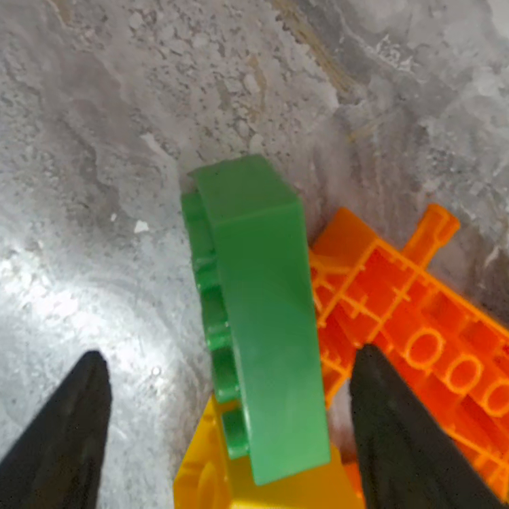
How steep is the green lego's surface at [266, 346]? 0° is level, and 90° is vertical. 1°
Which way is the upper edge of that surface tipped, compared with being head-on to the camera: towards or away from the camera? towards the camera
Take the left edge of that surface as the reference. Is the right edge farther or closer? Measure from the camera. farther
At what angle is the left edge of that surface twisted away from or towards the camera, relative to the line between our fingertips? towards the camera by 10°
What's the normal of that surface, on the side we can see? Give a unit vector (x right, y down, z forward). (0.25, 0.46, -0.85)
